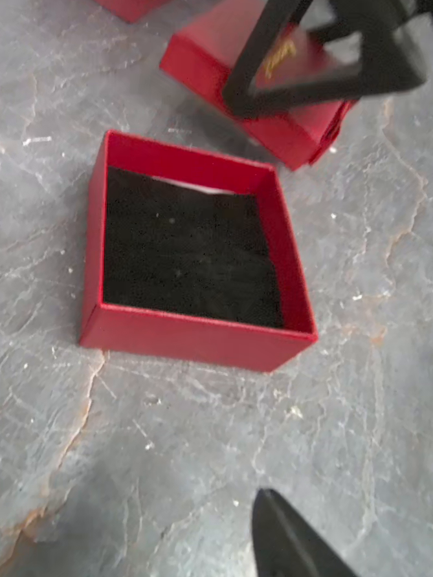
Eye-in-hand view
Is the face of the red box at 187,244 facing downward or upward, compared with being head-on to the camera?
up

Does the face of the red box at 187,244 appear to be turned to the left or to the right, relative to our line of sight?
right

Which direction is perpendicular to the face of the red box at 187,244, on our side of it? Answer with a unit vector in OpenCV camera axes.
(0.41, -0.49, -0.77)

